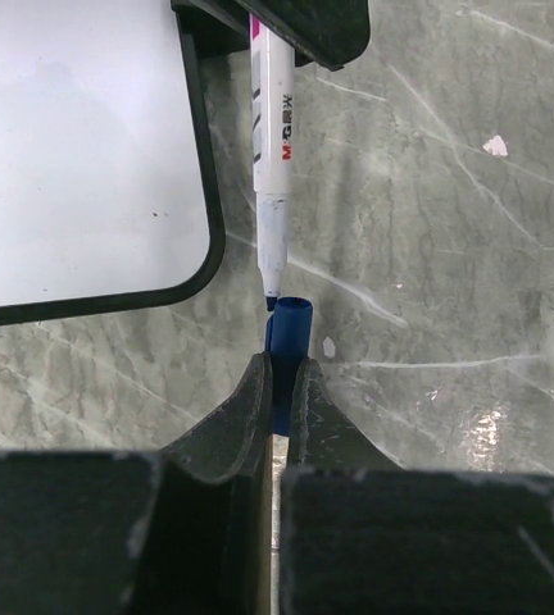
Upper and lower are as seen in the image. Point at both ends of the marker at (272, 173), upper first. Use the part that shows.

(271, 17) and (273, 310)

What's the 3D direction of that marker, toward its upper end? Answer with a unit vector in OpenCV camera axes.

[0.00, -0.89, -0.46]

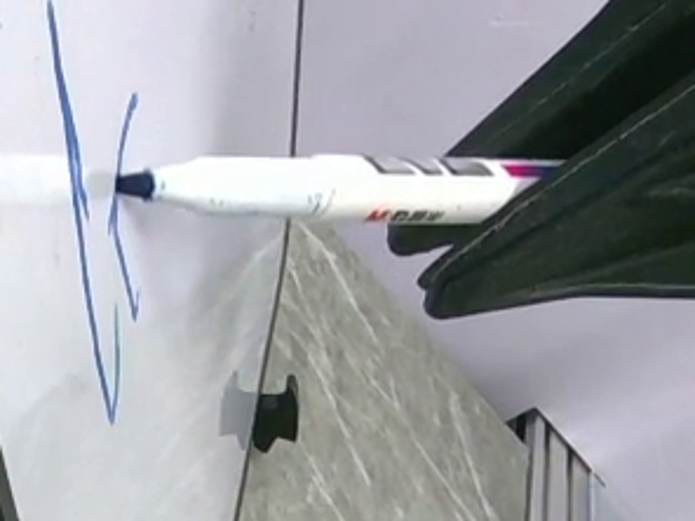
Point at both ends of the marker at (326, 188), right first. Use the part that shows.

(554, 193) and (116, 184)

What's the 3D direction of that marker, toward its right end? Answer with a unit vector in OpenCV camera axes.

[0.80, 0.02, 0.60]

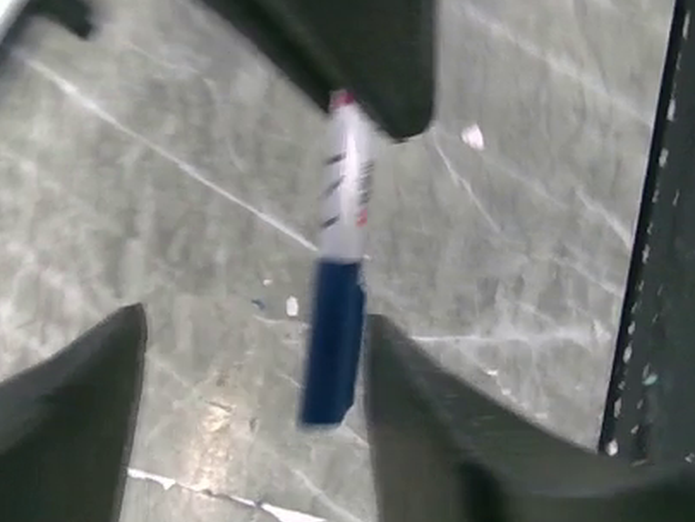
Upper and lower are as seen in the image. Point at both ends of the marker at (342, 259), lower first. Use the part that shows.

(326, 427) and (357, 92)

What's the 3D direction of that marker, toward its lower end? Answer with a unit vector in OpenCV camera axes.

[-0.09, 0.98, 0.15]

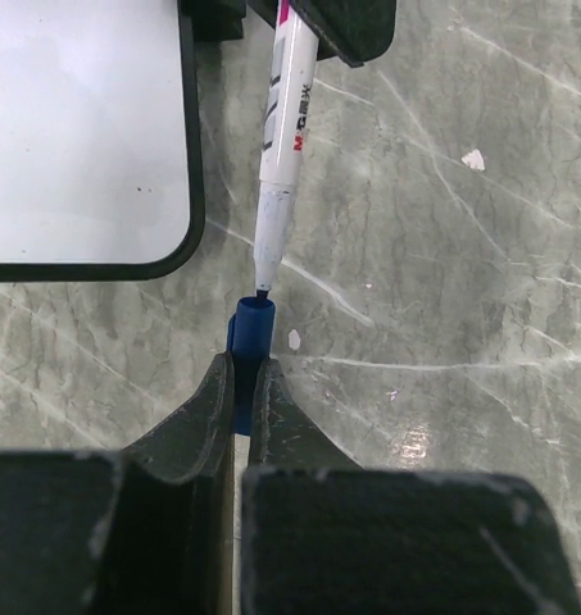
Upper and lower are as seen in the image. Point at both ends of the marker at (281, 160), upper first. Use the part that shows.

(303, 2) and (262, 297)

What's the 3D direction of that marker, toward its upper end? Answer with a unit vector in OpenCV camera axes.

[0.15, -0.90, -0.42]

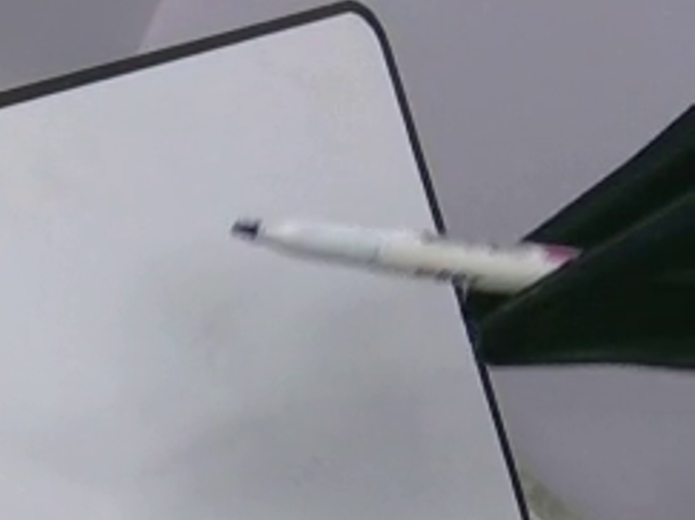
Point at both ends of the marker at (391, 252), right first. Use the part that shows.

(567, 278) and (232, 227)

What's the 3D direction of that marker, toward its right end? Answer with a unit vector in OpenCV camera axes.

[0.91, 0.21, 0.35]

